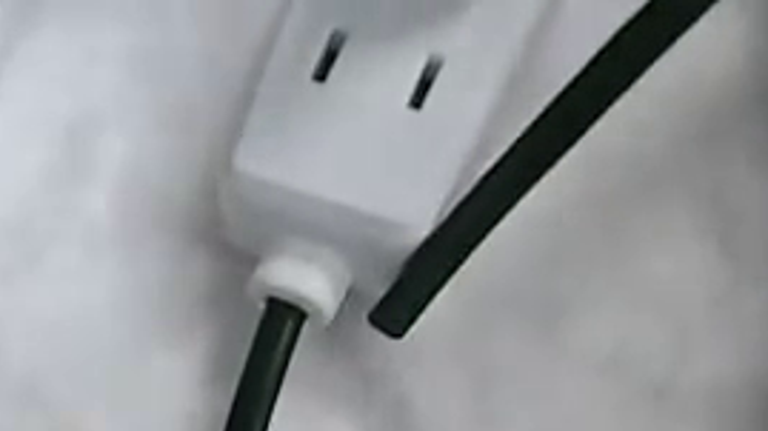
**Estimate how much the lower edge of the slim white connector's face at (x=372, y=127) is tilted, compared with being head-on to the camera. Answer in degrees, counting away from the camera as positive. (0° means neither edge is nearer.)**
-28

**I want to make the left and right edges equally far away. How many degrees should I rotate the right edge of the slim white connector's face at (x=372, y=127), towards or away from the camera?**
turn it towards the camera by 6°

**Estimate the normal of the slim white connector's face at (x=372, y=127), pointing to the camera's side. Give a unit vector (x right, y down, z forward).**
(0.10, -0.41, -0.91)

